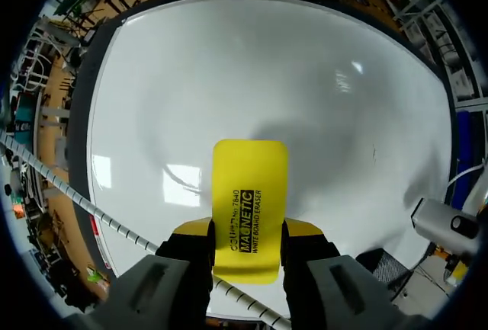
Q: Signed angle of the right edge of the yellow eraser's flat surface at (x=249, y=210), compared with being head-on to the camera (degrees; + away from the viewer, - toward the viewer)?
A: -1
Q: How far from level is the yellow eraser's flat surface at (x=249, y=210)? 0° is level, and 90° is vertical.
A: 7°
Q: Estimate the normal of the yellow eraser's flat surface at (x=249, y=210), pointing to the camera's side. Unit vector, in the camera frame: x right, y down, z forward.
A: [-0.06, -0.01, -1.00]
